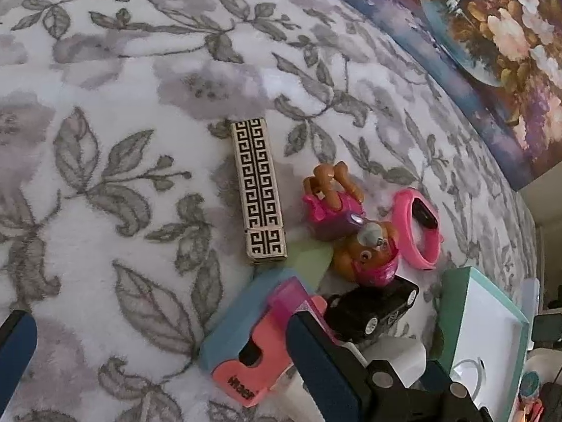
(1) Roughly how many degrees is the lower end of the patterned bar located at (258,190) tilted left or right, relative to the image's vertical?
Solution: right by 9°
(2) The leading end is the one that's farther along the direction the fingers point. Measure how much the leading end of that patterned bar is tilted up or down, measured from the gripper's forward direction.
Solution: up by 59°
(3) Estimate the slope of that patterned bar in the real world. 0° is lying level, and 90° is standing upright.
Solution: 3°
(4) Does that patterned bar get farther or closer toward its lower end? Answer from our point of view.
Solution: closer
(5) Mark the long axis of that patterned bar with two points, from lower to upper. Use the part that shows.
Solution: (267,261) and (245,120)
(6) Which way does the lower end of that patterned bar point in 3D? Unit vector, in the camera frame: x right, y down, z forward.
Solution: (0.15, 0.95, -0.27)
